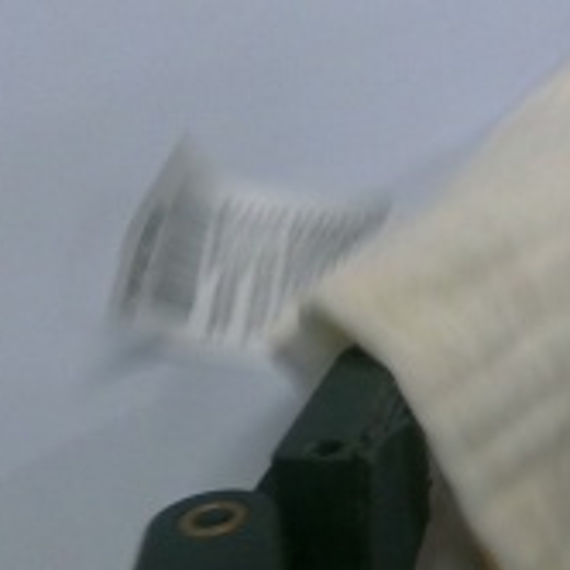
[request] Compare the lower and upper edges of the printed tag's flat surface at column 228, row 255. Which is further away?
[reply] The upper edge.
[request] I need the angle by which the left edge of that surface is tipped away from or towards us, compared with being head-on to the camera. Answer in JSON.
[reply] {"direction": "away", "degrees": 3}
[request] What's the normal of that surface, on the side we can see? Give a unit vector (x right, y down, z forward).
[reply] (0.01, -0.50, -0.87)
